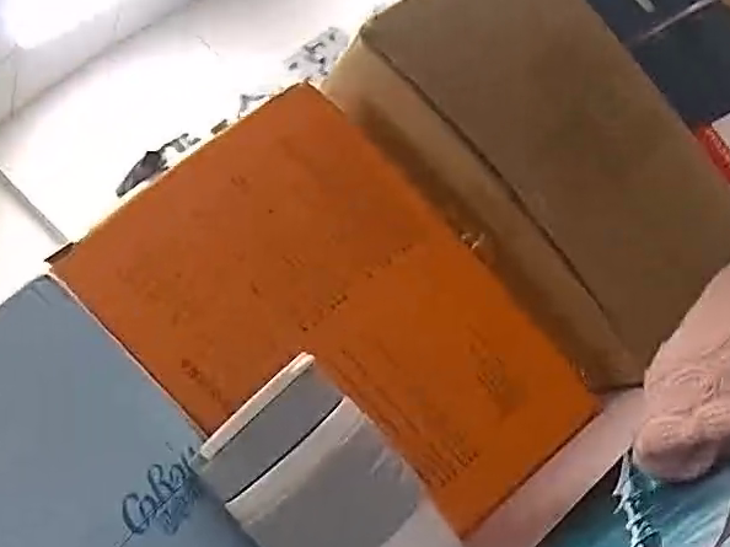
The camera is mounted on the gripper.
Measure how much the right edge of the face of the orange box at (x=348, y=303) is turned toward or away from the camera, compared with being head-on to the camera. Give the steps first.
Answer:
Normal (right, down, forward): (0.24, -0.28, -0.93)
Result: 13° away from the camera
